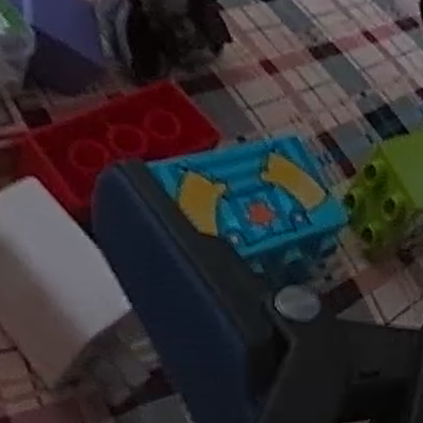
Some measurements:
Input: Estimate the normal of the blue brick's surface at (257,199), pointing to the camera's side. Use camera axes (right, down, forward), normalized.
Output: (0.37, -0.58, -0.73)
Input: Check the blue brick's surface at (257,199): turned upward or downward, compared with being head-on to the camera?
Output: up
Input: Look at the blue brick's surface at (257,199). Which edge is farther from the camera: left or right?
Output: right
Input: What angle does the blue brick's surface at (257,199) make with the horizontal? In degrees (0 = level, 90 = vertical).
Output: 0 deg
